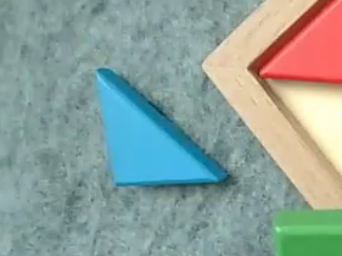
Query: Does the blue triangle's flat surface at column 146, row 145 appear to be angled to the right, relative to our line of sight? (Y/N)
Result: N
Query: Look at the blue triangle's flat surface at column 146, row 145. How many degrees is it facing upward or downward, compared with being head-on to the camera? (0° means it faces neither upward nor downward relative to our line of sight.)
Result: downward by 8 deg
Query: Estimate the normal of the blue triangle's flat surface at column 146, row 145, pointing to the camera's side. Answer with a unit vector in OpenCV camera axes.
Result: x=-0.46, y=0.09, z=-0.88
